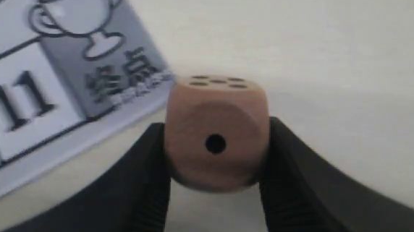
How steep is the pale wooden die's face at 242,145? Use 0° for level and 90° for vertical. 9 deg
